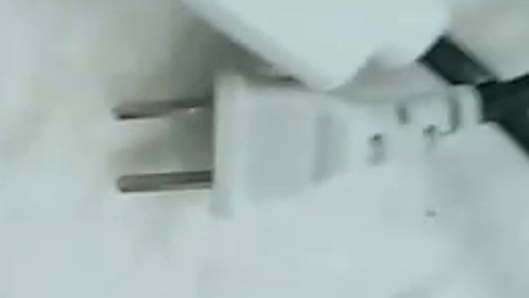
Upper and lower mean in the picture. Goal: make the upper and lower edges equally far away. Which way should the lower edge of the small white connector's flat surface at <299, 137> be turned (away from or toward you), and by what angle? turn it 17° toward me
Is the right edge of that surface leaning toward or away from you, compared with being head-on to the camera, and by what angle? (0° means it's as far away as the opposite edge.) 15° away from me
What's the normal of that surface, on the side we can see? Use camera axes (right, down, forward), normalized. (0.22, 0.29, -0.93)
